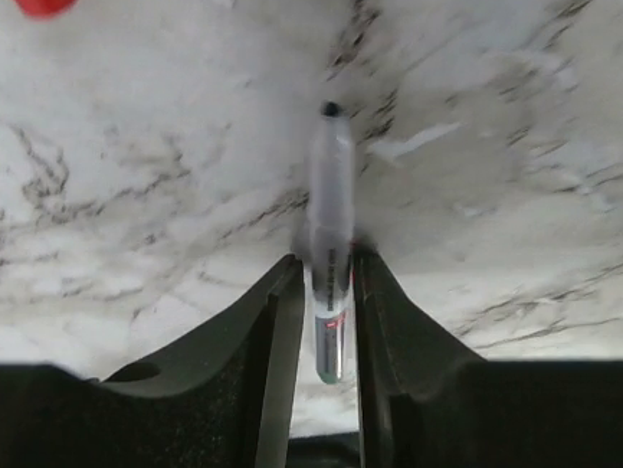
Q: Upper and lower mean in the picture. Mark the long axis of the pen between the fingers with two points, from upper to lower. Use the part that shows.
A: [331, 102] and [329, 382]
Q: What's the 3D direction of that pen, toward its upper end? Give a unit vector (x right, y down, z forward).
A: x=-0.02, y=-0.66, z=-0.75
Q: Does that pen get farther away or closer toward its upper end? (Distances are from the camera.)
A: closer
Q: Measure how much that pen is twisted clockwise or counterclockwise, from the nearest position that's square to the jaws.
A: CW by 2°
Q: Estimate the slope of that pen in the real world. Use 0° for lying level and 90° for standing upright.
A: 8°
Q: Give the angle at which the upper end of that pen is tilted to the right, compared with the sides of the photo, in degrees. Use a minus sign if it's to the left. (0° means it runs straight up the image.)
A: 1
